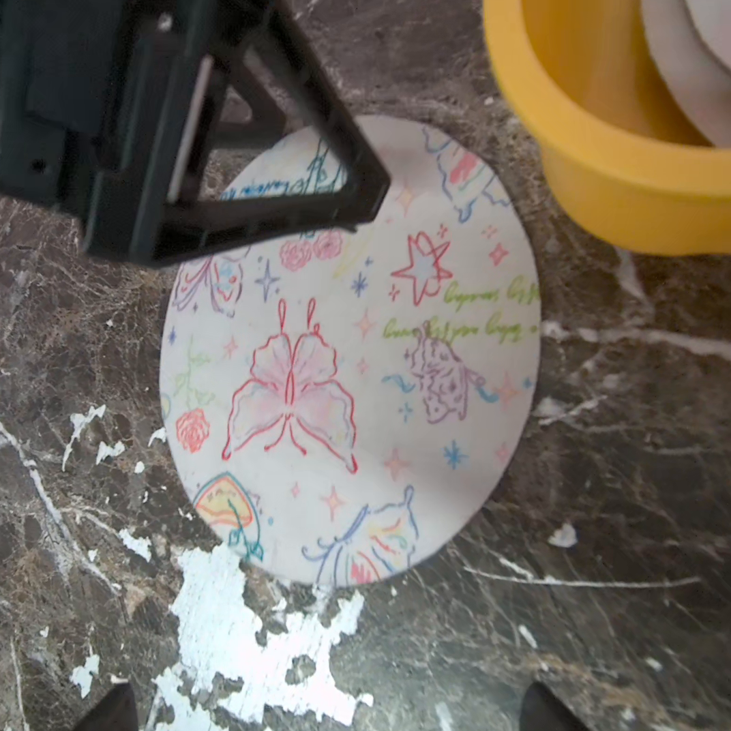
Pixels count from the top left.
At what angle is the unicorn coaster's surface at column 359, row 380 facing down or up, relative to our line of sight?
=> 9 degrees up
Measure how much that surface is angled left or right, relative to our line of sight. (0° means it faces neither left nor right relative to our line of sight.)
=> 21 degrees left
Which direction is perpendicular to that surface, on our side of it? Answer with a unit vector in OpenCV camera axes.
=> x=-0.34, y=-0.18, z=-0.92
